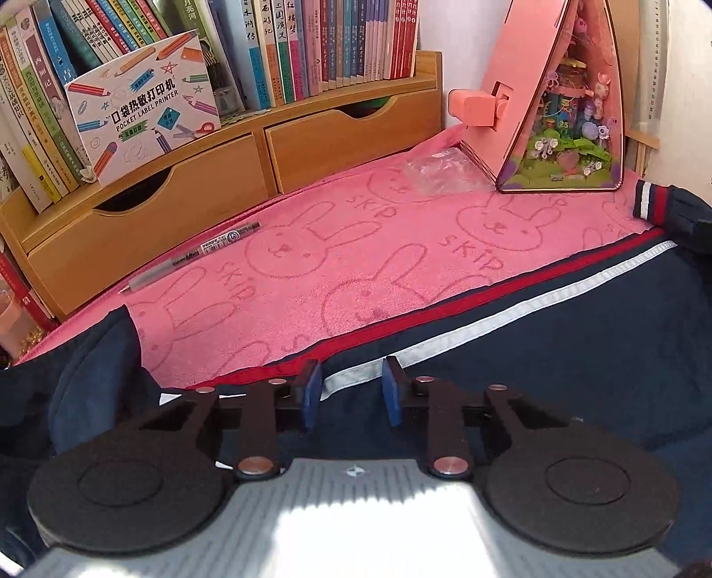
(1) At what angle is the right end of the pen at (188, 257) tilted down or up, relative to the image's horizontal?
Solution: up by 26 deg
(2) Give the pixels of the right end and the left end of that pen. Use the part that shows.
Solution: (259, 224) and (119, 293)
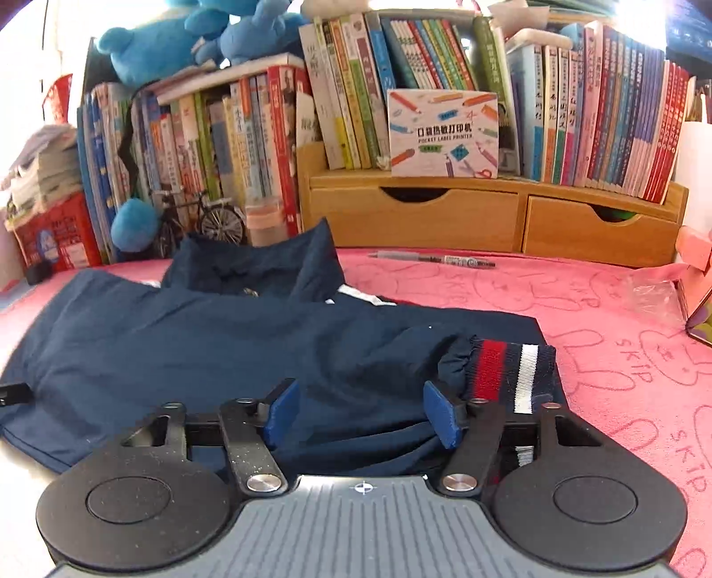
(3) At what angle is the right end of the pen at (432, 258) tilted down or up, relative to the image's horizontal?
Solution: down by 6 deg
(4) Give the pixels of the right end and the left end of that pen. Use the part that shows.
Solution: (495, 265) and (368, 252)
